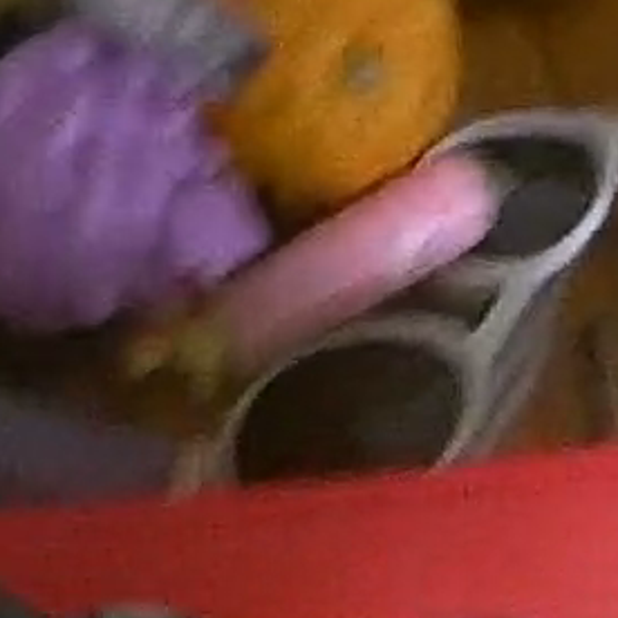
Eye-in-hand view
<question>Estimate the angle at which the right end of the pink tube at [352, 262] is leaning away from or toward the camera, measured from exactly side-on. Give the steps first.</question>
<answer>Ends: right [493, 176]; left [209, 343]
Axis, left to right (right, down, forward): [0.86, -0.45, 0.26]
Result: away by 17 deg</answer>
